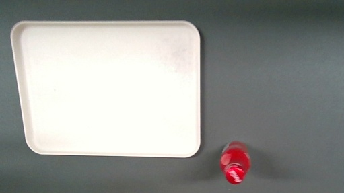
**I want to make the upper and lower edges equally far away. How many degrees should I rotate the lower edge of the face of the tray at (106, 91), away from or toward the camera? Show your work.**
Normal (right, down, forward): (-0.20, -0.04, -0.98)
Result: Turn it away from the camera by 3 degrees

